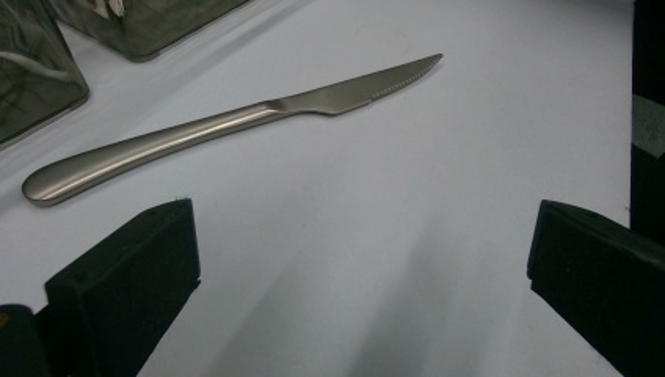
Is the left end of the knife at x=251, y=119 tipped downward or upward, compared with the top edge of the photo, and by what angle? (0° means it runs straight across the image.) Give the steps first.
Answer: Ends: left x=18, y=184; right x=443, y=66
Result: Down by 16 deg
